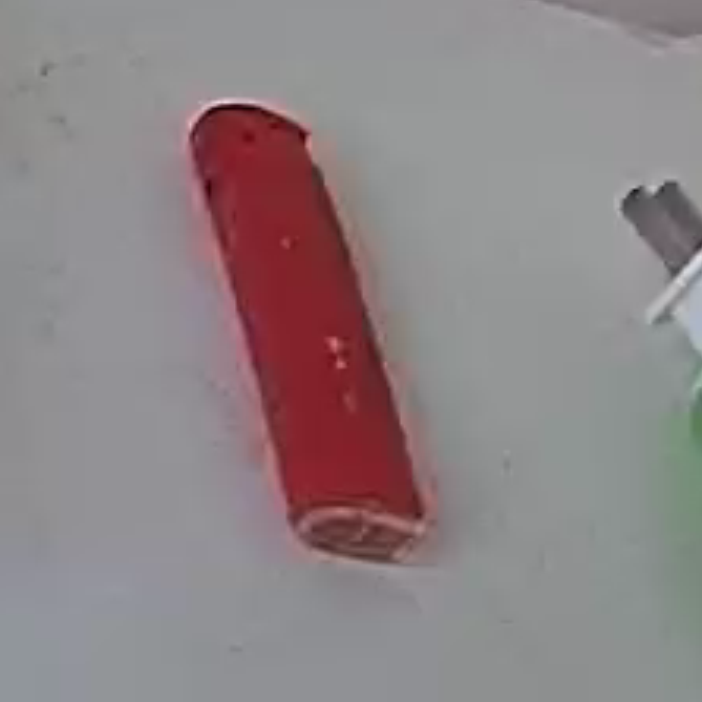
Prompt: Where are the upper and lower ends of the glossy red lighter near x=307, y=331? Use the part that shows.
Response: x=233, y=99 and x=367, y=568

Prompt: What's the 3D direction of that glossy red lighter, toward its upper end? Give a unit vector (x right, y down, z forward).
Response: (-0.19, -0.77, 0.60)

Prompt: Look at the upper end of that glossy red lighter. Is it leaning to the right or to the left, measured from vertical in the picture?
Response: left

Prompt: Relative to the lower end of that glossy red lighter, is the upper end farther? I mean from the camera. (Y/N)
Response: Y

